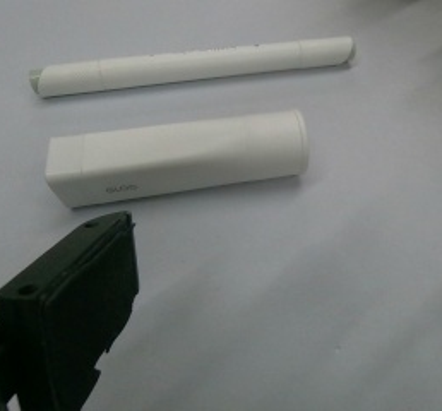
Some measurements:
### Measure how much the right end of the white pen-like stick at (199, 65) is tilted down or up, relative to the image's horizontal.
up by 6°

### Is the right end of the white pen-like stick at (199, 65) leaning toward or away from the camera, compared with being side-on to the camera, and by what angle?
away from the camera by 3°

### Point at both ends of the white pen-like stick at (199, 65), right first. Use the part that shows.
(353, 49) and (31, 83)

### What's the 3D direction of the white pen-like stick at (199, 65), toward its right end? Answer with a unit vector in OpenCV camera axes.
(0.99, -0.16, 0.05)

